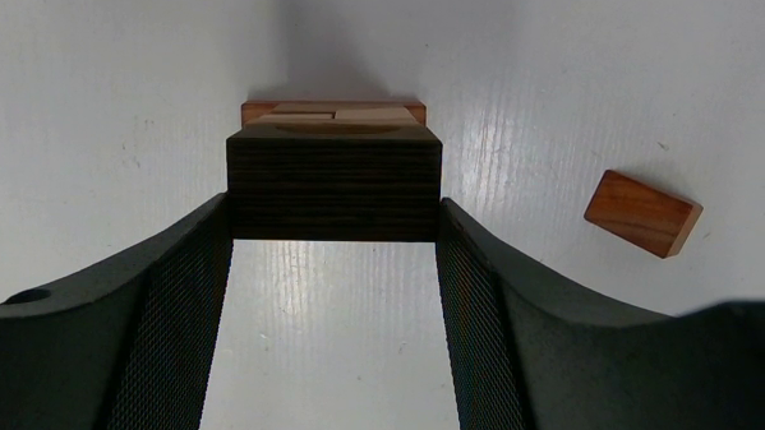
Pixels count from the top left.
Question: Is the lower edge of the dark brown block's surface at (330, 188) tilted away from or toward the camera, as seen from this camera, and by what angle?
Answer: 8° away.

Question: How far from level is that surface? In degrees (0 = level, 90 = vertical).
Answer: 9°.

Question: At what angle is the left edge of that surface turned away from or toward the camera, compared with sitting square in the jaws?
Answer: 2° away.

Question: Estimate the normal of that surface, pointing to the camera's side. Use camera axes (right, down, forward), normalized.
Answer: [0.01, 0.19, -0.98]

